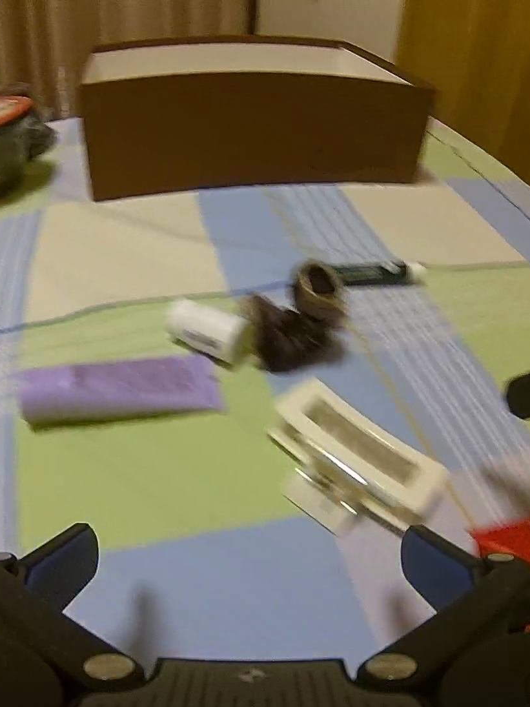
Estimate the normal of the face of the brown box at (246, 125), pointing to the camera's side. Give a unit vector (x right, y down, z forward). [0.25, 0.72, -0.65]
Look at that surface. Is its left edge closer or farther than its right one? Closer.
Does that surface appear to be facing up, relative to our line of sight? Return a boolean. False
